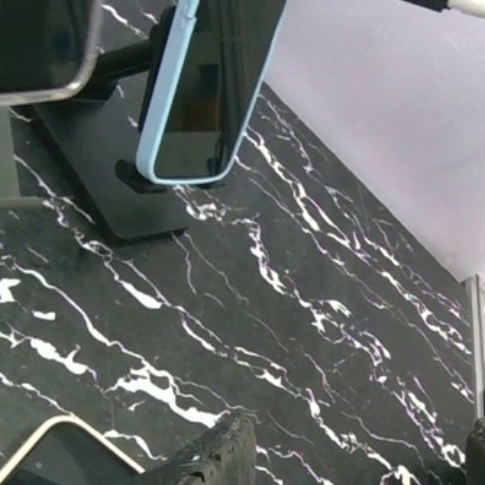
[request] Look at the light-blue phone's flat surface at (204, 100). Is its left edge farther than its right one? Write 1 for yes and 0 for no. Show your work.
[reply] Normal (right, down, forward): (0.74, 0.49, -0.47)
Result: 0
